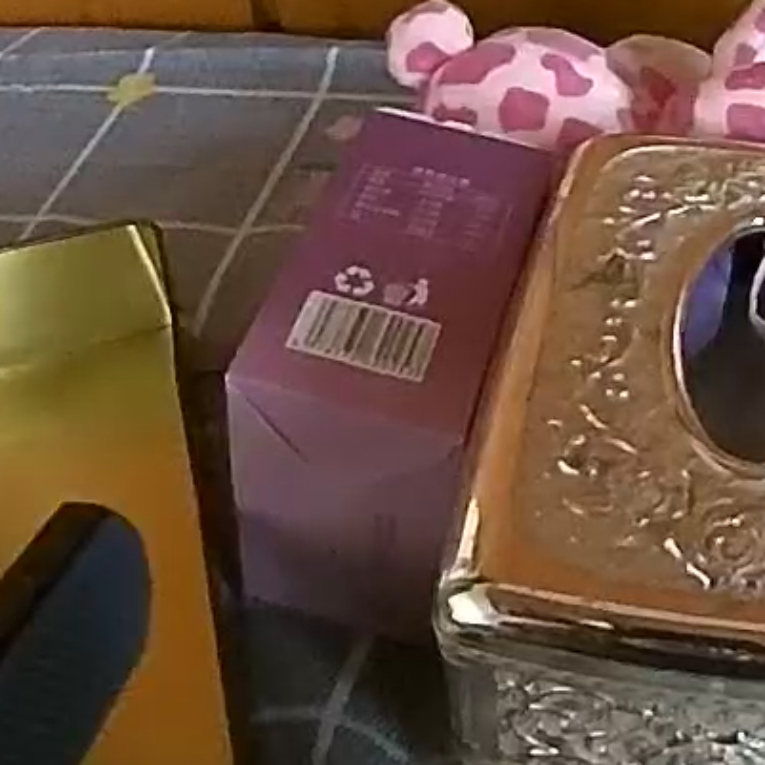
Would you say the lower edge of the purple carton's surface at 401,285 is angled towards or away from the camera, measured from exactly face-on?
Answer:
Towards
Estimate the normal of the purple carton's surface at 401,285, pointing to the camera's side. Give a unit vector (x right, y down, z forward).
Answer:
x=0.04, y=-0.65, z=-0.76
